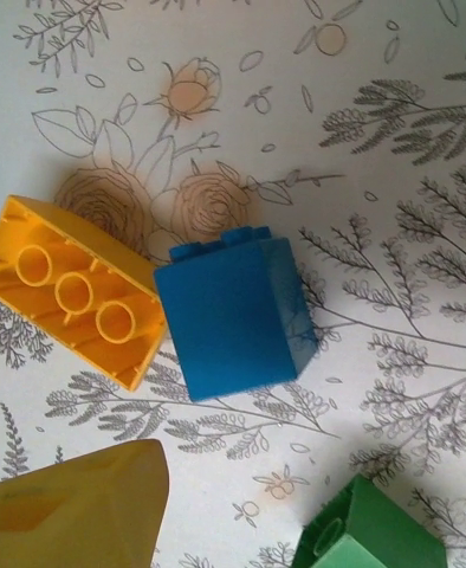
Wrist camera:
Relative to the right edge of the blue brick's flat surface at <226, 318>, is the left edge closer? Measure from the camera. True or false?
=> False
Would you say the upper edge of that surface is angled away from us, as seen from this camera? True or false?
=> False
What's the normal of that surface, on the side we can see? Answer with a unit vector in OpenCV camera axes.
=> x=-0.35, y=0.12, z=-0.93
